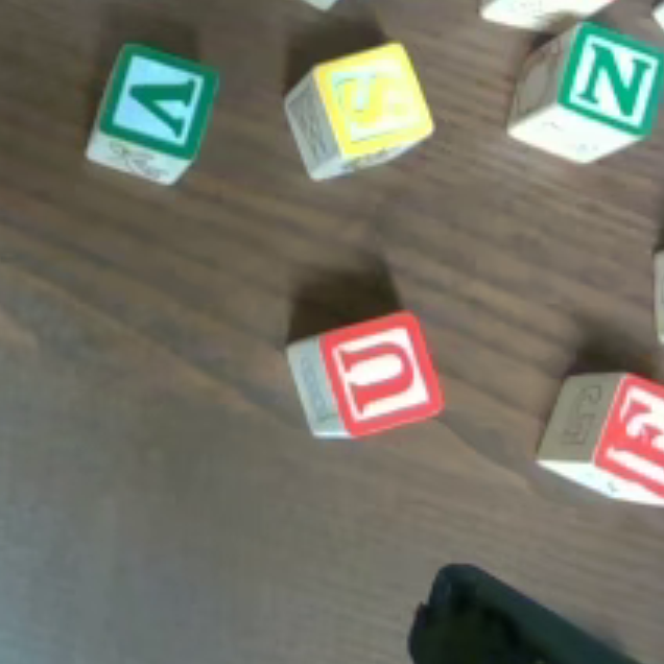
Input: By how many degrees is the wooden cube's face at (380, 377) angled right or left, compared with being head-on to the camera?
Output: 21° right.
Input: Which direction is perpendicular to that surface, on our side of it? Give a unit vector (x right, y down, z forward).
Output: [0.31, -0.07, -0.95]
